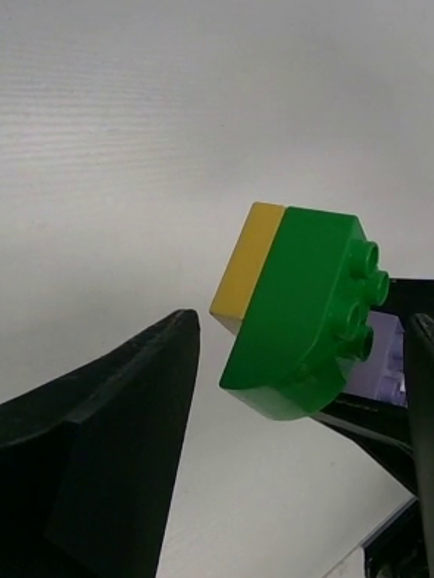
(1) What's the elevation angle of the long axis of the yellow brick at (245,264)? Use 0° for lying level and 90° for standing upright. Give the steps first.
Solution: Ends: upper (270,201); lower (219,328)
Axis, lower to upper (right, down, forward): [0.37, -0.90, 0.22]
Up: [0.63, 0.15, -0.76]
Result: 4 deg
